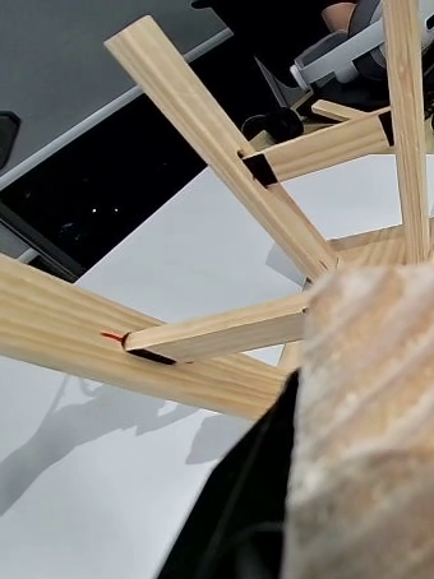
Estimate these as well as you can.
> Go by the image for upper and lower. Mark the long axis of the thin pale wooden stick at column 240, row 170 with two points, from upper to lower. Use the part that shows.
column 122, row 30 and column 326, row 272
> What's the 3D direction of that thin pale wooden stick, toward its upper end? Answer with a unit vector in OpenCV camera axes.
(-0.66, -0.59, -0.47)
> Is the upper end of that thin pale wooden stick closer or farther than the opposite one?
Closer.
